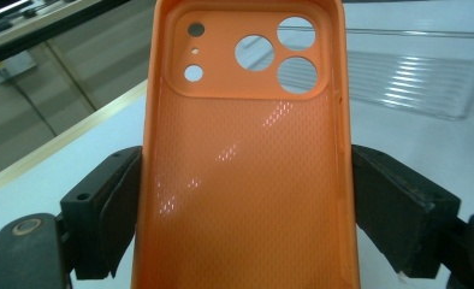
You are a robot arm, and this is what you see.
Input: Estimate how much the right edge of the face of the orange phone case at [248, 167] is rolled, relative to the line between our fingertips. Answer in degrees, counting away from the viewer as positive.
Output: -2
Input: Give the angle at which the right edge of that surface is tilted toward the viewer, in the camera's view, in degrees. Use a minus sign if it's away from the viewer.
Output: -5
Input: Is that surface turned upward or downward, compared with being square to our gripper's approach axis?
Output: up
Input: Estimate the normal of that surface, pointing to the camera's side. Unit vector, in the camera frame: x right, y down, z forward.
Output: [0.04, -0.19, -0.98]
